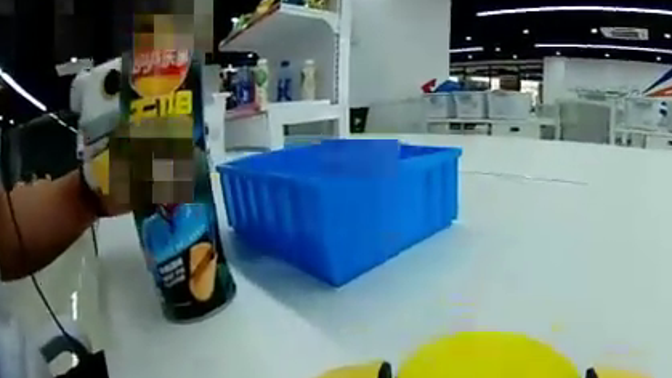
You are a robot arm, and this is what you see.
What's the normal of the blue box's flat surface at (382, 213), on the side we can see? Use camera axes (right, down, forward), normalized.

(0.61, 0.21, -0.77)

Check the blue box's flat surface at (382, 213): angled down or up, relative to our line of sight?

down

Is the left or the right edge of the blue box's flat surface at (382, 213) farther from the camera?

the right edge

